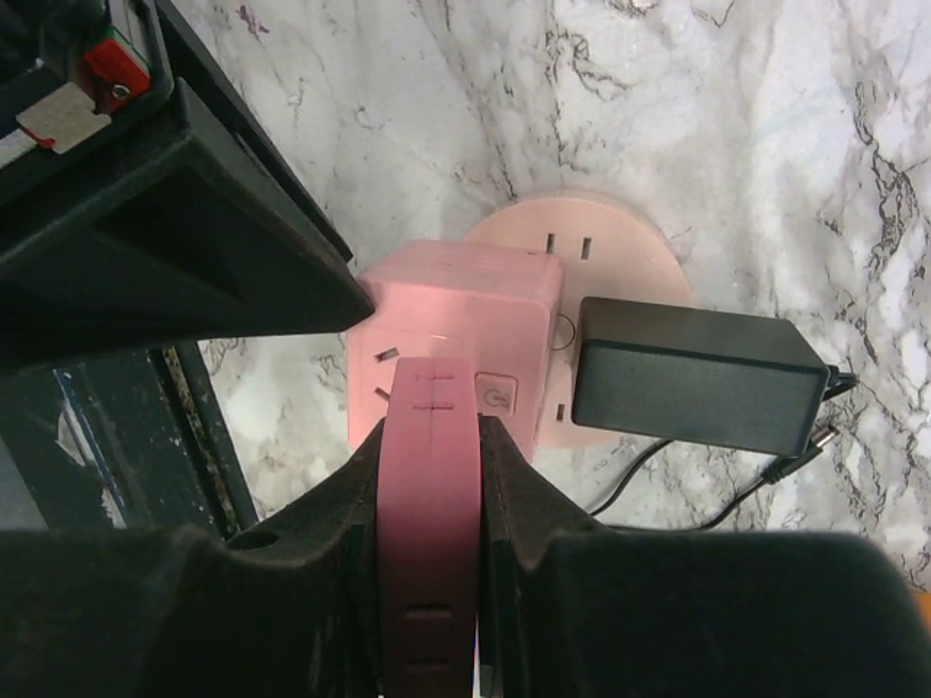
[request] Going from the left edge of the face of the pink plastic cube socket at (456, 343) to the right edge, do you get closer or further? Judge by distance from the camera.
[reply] closer
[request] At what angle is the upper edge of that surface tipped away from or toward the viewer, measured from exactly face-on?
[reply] toward the viewer by 19 deg
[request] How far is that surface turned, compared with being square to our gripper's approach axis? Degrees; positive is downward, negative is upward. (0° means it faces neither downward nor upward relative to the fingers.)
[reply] -30
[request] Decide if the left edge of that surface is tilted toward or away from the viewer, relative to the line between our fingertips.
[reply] away from the viewer
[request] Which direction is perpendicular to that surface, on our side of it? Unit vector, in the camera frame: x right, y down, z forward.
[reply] [-0.22, 0.33, -0.92]
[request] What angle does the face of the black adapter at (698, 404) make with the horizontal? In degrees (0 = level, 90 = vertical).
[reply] 1 deg
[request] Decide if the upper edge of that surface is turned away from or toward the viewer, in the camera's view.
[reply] toward the viewer
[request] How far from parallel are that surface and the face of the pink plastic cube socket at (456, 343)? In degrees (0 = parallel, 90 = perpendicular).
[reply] 2 deg
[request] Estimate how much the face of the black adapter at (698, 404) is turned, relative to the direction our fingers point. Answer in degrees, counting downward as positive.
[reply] -29
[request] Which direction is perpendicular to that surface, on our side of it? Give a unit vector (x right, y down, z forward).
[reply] [-0.19, 0.34, -0.92]
